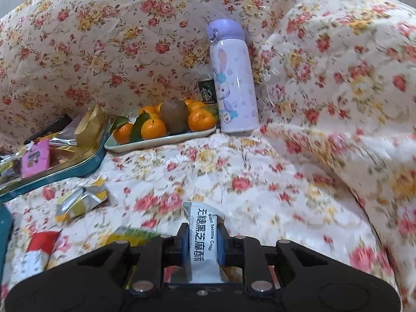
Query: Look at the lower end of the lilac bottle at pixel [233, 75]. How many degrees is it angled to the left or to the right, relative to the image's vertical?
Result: 8° right
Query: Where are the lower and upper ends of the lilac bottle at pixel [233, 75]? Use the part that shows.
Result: [240, 134] and [224, 18]
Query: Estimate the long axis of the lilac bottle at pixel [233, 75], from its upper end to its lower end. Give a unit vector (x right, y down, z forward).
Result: [0.11, 0.98, 0.19]
